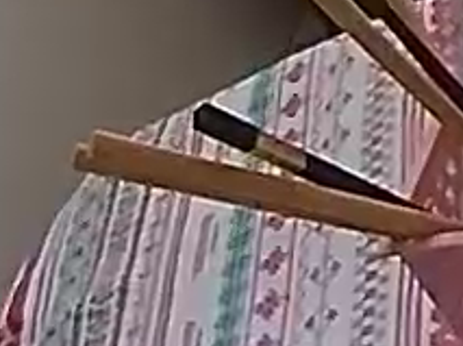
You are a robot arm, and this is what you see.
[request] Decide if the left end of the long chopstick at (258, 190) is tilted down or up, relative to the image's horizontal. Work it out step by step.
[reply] Ends: left (75, 147); right (444, 231)
Result: Up.
